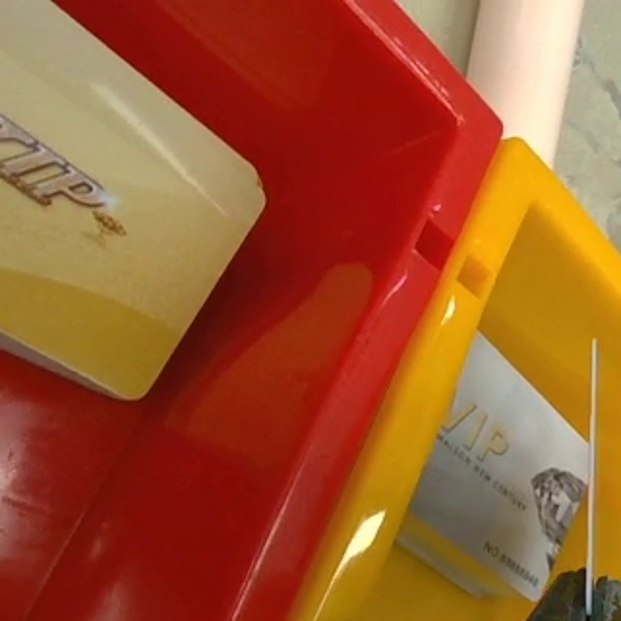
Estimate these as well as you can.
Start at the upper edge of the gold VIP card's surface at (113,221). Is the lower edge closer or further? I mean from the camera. closer
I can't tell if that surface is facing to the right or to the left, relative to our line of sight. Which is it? right
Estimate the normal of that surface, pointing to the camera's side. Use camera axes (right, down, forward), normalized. x=0.49, y=-0.13, z=-0.86
